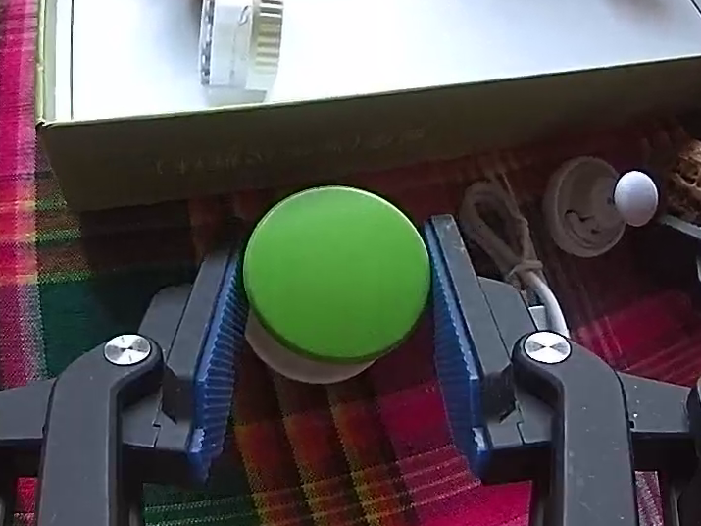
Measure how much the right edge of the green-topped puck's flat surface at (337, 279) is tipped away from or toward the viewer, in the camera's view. away by 7°
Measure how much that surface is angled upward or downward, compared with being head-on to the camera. up by 17°
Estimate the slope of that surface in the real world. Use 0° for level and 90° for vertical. 5°
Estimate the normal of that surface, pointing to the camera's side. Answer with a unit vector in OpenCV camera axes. x=0.13, y=-0.32, z=-0.94
